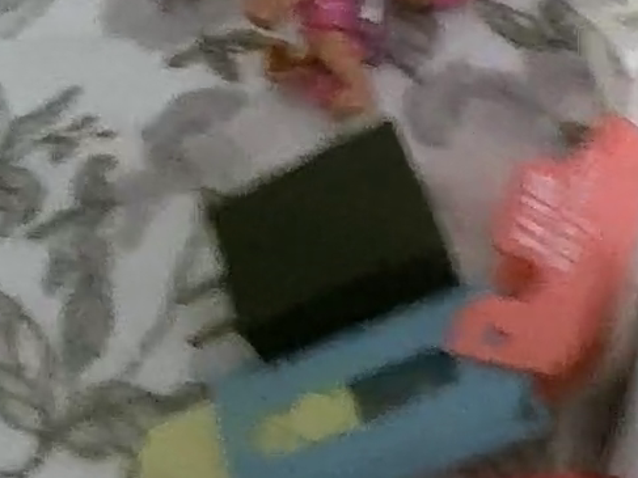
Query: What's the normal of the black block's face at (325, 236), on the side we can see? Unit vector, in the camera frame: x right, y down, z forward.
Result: [-0.33, -0.46, -0.83]
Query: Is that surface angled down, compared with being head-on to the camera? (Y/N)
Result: N
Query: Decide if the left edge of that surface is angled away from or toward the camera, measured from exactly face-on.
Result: away
